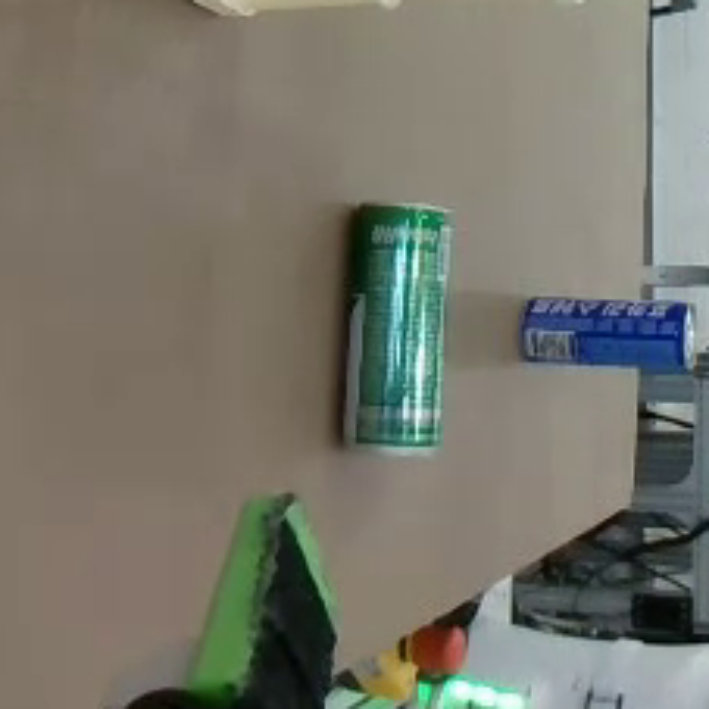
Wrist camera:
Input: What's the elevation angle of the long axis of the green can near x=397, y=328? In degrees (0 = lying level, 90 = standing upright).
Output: 1 deg.
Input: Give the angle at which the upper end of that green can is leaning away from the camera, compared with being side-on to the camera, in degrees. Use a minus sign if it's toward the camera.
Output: -2
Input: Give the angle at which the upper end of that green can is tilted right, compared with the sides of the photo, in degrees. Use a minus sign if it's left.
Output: 2
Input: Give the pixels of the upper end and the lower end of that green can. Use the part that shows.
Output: x=401, y=205 and x=393, y=451
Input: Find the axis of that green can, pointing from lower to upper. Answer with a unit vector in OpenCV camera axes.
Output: x=0.04, y=-1.00, z=-0.05
